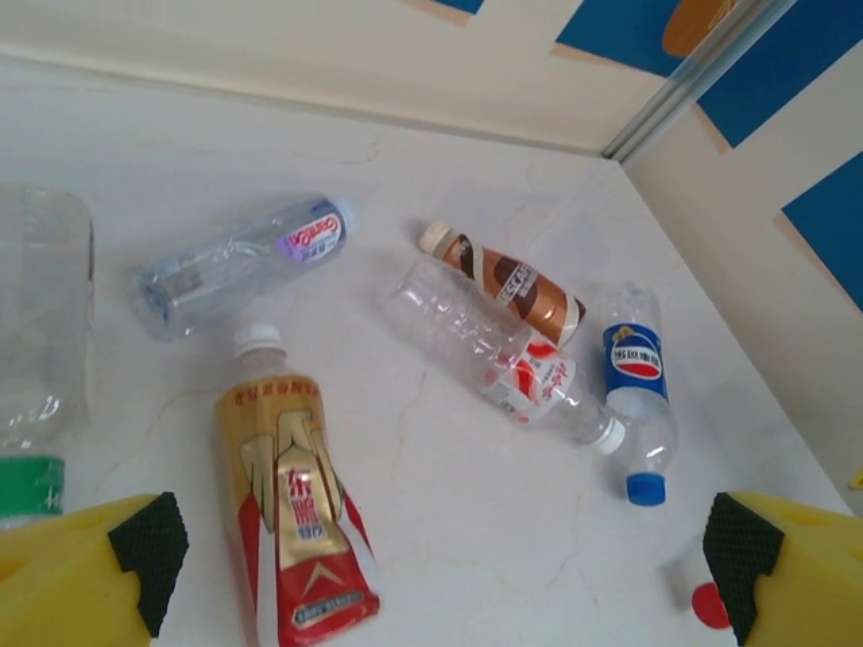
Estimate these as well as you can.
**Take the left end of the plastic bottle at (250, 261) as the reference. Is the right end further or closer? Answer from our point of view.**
Further.

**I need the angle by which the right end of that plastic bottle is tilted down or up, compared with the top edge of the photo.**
26° up.

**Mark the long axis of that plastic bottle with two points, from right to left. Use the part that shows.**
(351, 211) and (138, 316)

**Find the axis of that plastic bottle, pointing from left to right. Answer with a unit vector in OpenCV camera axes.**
[0.62, -0.48, 0.62]

